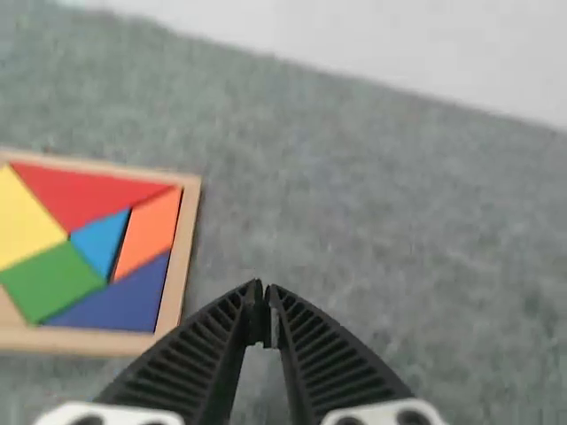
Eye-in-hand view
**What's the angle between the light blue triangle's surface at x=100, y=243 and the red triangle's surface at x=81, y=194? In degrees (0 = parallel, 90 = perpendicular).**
1°

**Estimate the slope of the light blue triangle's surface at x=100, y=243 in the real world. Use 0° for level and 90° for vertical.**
1°

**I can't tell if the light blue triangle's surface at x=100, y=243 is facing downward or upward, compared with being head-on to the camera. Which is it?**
Upward

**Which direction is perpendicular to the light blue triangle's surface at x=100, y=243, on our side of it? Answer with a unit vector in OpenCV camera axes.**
x=0.22, y=-0.64, z=-0.74

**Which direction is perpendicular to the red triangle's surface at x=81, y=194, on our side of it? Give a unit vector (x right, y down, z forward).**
x=0.21, y=-0.64, z=-0.74

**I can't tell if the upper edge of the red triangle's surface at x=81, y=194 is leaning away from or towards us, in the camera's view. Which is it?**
Away from us

